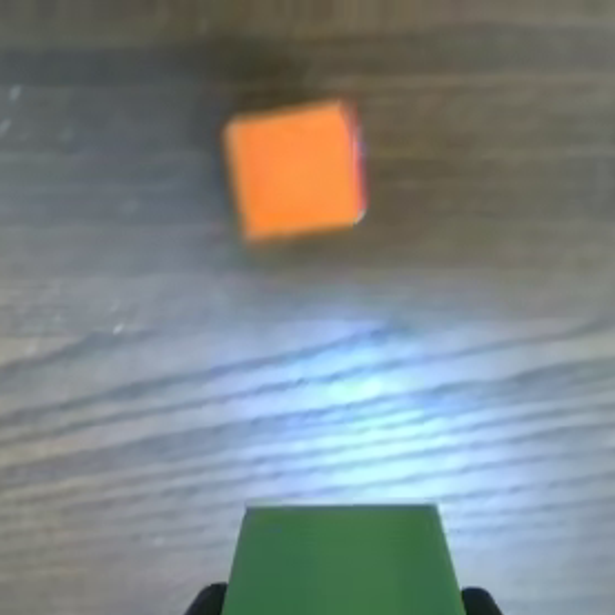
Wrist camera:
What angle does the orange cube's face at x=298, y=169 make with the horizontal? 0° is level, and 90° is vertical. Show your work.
Normal (right, down, forward): [-0.07, 0.25, -0.97]
Up: [-0.09, 0.17, -0.98]
Result: 5°

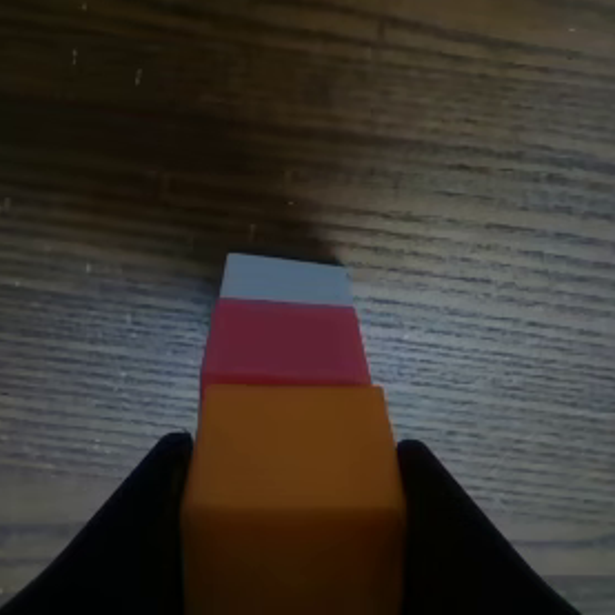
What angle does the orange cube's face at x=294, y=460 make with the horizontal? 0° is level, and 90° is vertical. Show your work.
Normal (right, down, forward): [0.05, -0.86, -0.51]
Up: [0.04, 0.42, -0.91]
Result: 84°

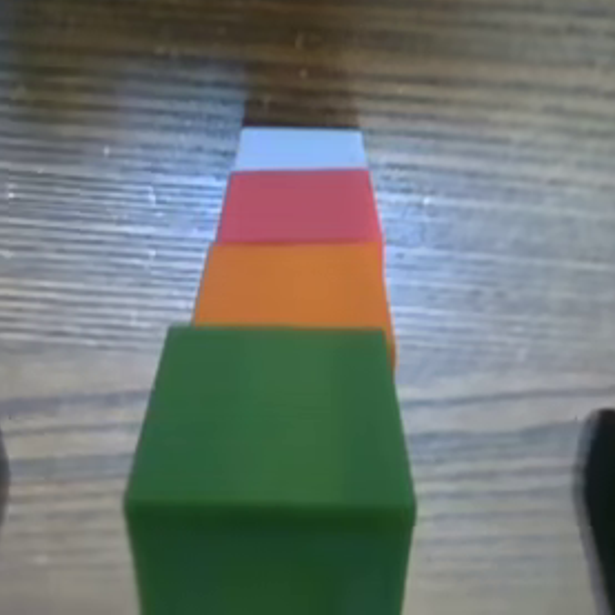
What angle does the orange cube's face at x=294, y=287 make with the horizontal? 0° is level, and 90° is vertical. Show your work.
Normal (right, down, forward): [0.02, -0.81, -0.59]
Up: [0.01, 0.56, -0.83]
Result: 88°

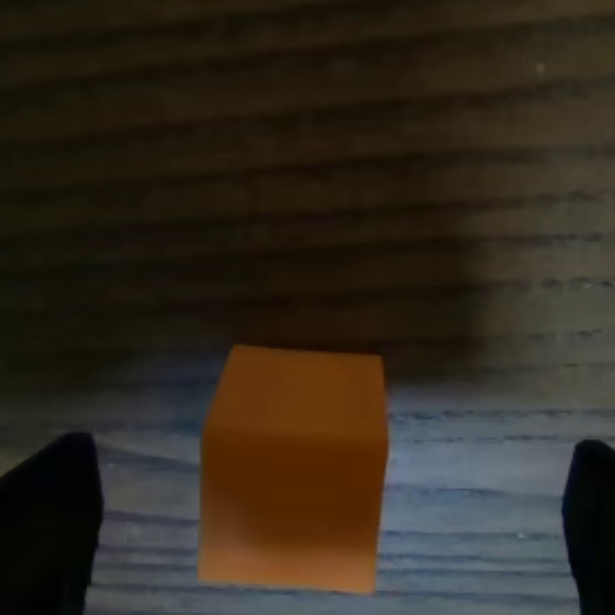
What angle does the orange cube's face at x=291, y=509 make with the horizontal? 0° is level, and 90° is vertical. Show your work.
Normal (right, down, forward): [-0.02, 0.22, -0.98]
Up: [-0.05, 0.37, -0.93]
Result: 9°

